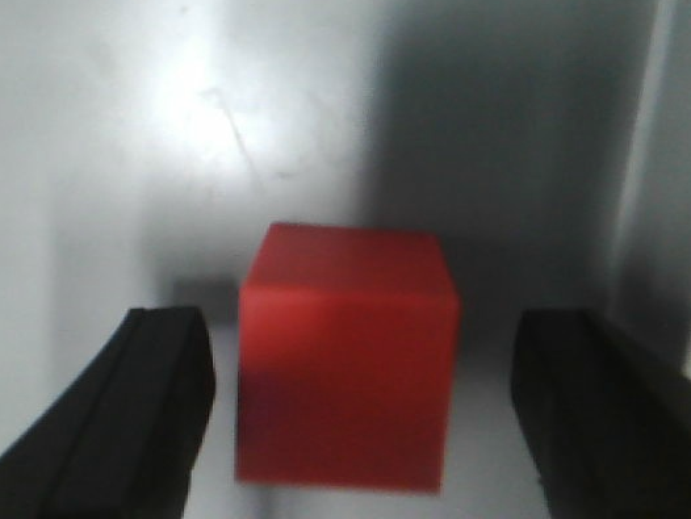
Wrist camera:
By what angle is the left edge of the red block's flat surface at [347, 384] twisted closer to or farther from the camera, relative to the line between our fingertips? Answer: 0 degrees
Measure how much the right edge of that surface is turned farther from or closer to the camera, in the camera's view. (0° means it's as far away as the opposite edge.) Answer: 1 degree farther
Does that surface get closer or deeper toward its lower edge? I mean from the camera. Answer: Deeper
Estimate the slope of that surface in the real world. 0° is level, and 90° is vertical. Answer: 5 degrees
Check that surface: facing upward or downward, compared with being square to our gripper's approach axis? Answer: Up
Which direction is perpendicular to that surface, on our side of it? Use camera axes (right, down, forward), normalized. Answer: [0.01, 0.29, -0.96]
